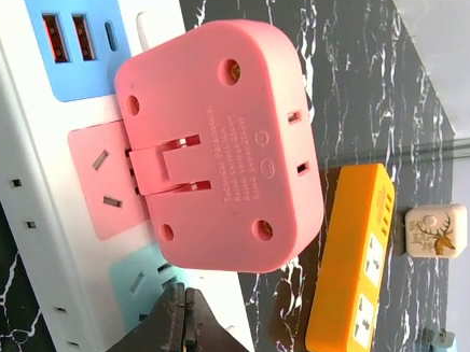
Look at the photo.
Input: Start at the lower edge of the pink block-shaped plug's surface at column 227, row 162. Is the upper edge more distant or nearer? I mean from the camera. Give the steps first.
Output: Normal (right, down, forward): x=-0.52, y=0.23, z=-0.82
Result: nearer
